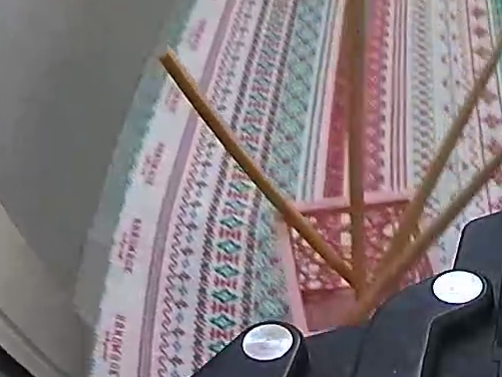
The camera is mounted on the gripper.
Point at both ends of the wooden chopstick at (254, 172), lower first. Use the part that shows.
(356, 283) and (162, 53)
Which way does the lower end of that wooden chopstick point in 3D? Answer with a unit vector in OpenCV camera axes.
[0.63, 0.71, 0.33]
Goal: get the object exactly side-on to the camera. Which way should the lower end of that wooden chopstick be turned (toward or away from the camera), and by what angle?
turn it toward the camera by 20°
